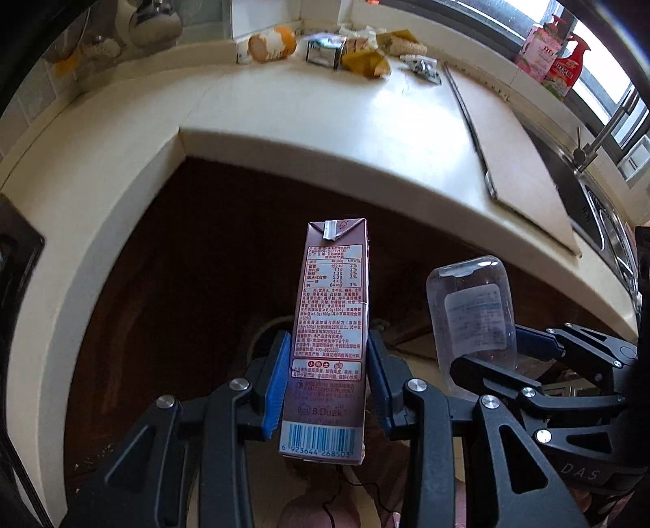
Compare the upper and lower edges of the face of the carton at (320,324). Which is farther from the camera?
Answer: The upper edge
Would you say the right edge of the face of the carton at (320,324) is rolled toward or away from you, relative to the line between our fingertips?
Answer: Toward me
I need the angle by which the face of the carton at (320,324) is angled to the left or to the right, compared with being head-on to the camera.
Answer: To the left by 9 degrees
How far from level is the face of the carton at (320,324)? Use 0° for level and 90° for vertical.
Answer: 17 degrees
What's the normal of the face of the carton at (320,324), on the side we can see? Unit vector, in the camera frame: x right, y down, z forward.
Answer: (-0.13, -0.54, -0.83)
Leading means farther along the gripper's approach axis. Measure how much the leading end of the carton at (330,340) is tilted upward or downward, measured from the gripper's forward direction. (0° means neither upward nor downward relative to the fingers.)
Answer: Upward by 45 degrees
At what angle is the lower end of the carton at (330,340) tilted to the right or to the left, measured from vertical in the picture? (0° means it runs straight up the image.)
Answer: To the left by 5 degrees
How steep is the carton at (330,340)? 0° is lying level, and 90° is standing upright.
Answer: 6 degrees
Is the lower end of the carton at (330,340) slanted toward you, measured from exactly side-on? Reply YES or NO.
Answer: YES
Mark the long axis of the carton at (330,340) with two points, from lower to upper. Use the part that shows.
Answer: (317,462) and (340,216)
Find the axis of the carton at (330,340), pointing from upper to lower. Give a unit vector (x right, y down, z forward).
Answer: (-0.09, 0.84, -0.53)
